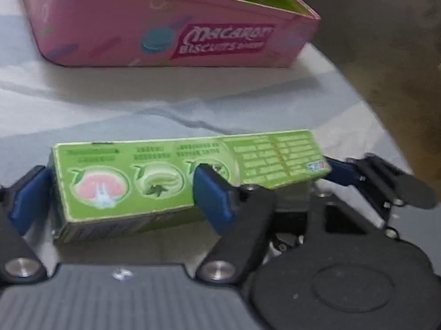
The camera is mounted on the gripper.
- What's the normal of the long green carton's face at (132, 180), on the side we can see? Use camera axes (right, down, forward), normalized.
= x=0.53, y=-0.44, z=-0.72
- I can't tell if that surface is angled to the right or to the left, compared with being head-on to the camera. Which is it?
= Right.
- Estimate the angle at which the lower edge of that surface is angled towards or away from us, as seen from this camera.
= 25° towards.
